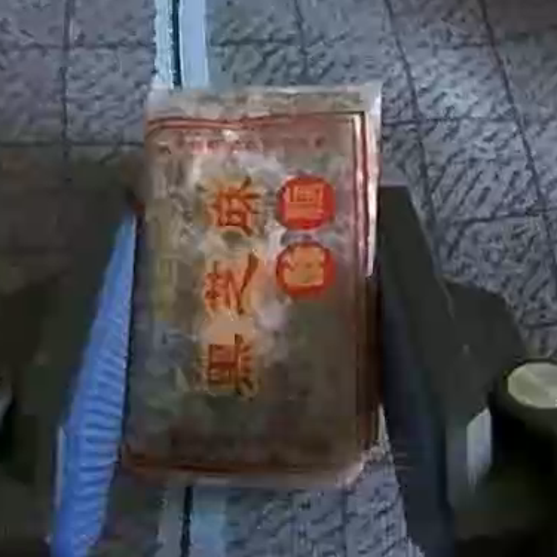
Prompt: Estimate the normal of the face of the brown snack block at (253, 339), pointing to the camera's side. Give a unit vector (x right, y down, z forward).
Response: x=-0.09, y=0.01, z=-1.00

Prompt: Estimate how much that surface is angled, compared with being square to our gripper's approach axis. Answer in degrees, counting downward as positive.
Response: -34

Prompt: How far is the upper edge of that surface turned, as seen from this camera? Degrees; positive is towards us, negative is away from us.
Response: 4

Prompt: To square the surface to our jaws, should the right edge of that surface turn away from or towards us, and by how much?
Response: Turn it 7° away from us.

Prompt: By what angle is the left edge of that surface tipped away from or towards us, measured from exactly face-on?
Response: 7° away.

